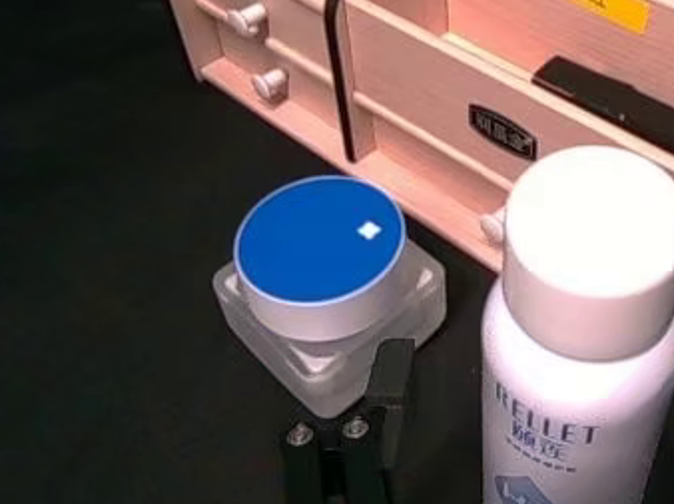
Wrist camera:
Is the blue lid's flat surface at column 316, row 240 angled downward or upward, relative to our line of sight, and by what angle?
Up by 42°
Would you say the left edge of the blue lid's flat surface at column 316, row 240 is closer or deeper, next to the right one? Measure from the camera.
Deeper
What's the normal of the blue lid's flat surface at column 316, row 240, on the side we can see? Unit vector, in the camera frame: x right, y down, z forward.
(-0.17, -0.64, -0.75)
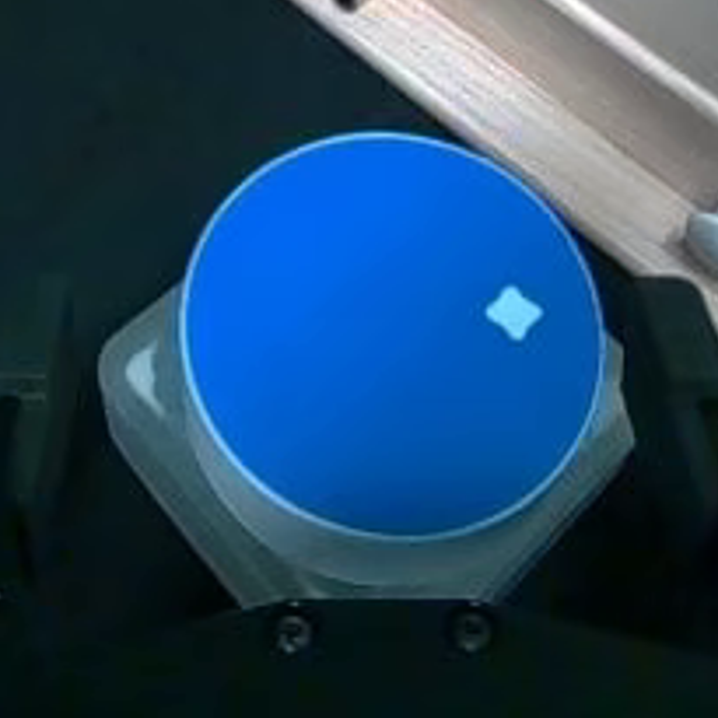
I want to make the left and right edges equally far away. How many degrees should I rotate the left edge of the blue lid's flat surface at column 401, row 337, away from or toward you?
Turn it away from me by 4°
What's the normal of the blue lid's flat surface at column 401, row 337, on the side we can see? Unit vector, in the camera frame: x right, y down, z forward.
(0.04, -0.39, -0.92)
